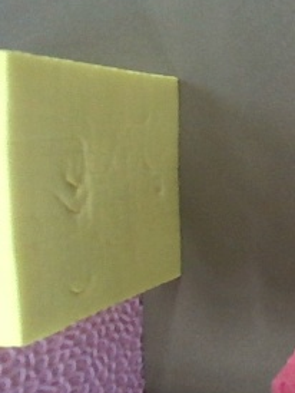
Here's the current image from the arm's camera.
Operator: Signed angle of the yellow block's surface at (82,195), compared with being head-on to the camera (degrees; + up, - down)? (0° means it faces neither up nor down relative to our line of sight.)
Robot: -4
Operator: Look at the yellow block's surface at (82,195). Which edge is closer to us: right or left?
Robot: Left.
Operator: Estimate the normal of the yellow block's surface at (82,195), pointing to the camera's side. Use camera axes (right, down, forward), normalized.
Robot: [0.84, 0.05, -0.54]
